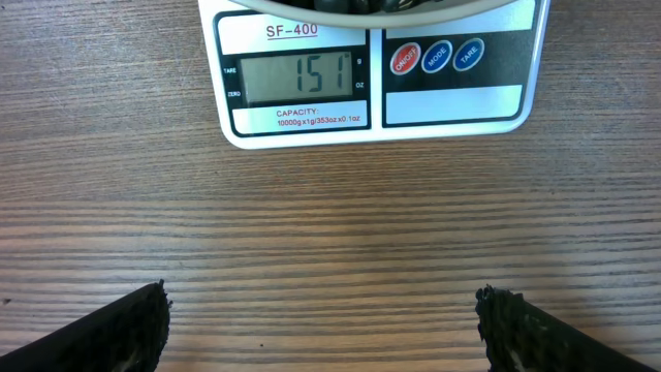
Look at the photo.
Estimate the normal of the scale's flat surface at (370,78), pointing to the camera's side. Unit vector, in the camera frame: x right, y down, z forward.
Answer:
x=0.02, y=0.38, z=-0.92
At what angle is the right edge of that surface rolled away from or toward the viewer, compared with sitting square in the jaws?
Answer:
Away by 1°.
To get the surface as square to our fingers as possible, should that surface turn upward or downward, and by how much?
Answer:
Turn it down by 4°.
